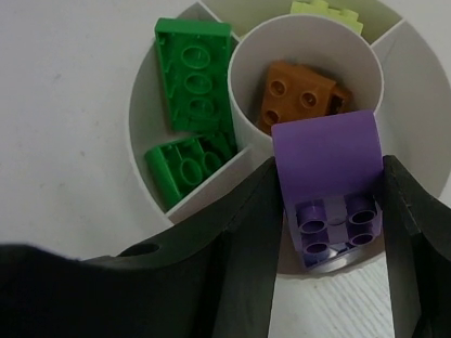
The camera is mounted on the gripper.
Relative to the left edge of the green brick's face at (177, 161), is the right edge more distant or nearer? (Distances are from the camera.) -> more distant
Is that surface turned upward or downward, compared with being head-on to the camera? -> up
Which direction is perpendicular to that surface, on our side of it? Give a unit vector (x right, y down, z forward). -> x=0.72, y=-0.40, z=-0.57
